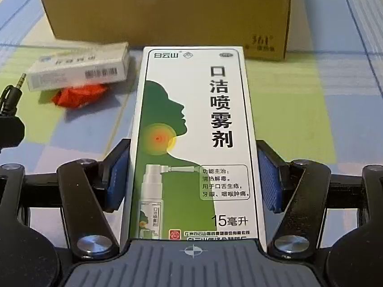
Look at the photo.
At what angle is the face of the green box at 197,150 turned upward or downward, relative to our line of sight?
upward by 30°
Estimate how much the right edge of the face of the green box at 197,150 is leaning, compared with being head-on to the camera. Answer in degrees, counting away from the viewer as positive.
1
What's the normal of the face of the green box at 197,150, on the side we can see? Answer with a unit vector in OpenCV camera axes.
[0.01, -0.52, -0.86]
